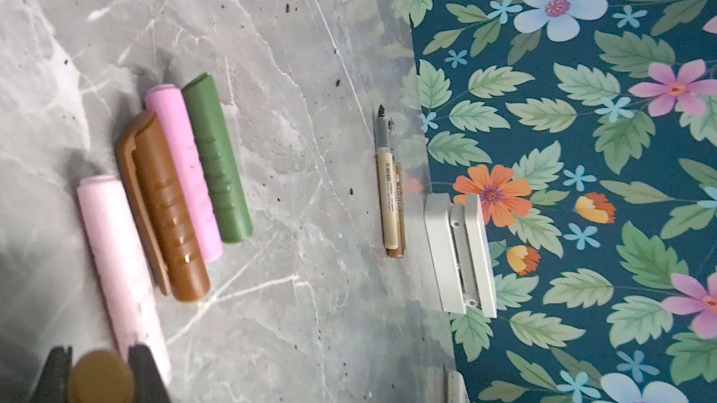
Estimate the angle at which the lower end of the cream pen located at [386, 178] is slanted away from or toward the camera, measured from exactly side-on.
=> 11° toward the camera
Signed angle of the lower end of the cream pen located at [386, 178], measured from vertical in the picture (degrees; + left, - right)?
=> -6
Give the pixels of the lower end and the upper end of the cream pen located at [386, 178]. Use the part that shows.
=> [394, 254] and [379, 105]
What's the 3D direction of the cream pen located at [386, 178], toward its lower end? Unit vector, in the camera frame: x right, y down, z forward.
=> [0.04, 0.99, -0.14]
